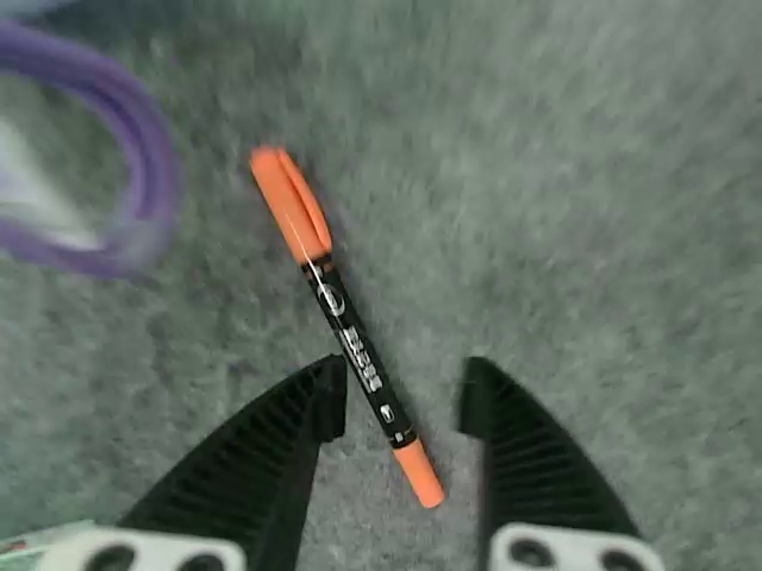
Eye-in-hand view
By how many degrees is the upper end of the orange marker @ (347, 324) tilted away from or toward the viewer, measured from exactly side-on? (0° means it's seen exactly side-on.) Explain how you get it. Ends: upper (262, 146); lower (433, 506)
Axis, lower to upper (right, down, forward): x=-0.42, y=-0.90, z=-0.06
Result: 6° toward the viewer
